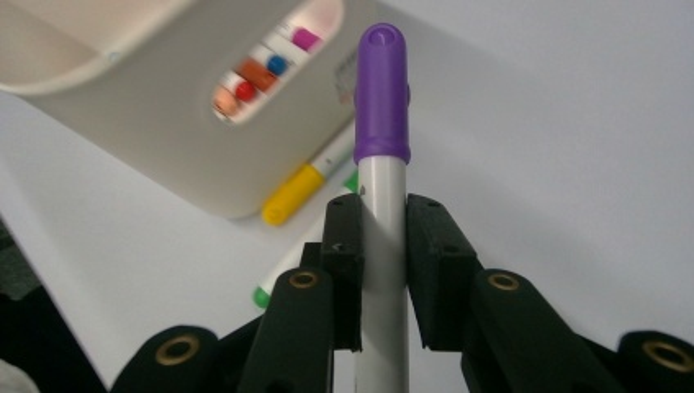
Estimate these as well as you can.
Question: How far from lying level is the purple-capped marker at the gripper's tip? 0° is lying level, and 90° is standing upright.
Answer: 13°

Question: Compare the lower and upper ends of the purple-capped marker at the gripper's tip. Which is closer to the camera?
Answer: lower

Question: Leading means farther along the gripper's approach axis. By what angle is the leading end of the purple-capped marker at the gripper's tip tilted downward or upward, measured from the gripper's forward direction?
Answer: 63° up

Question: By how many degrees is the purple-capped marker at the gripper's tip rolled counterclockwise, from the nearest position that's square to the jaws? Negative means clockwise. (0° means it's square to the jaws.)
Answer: 1

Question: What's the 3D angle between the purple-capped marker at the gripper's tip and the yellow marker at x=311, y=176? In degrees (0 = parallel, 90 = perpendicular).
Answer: 44°

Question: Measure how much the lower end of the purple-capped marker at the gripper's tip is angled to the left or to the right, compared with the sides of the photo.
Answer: 1° right

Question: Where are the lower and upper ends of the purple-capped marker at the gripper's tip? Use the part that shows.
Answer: x=383, y=162 and x=380, y=23

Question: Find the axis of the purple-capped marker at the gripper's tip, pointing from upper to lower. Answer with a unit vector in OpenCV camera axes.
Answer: (0.00, 0.99, -0.17)

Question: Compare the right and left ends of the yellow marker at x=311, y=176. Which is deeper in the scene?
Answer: right

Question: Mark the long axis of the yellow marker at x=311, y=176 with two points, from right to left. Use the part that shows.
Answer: x=356, y=132 and x=265, y=221

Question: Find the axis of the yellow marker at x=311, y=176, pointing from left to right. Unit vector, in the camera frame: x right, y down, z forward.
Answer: (0.68, -0.70, 0.22)

